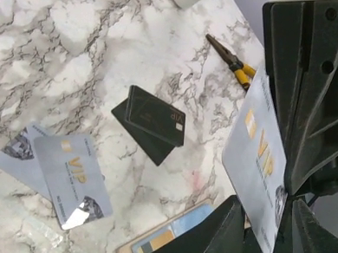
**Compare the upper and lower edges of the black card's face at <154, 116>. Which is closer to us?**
Lower.

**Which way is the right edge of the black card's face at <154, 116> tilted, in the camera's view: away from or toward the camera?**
Away.

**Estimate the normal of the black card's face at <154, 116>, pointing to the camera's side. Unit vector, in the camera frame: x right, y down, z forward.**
(0.65, -0.33, -0.69)

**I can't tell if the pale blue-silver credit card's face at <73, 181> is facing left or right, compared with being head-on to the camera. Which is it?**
Right.

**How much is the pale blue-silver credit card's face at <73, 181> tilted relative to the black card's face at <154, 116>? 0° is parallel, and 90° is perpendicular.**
1 degree.

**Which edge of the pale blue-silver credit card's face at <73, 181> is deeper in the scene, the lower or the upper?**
Upper.

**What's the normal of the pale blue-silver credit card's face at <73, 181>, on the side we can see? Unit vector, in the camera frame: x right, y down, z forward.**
(0.64, -0.34, -0.68)

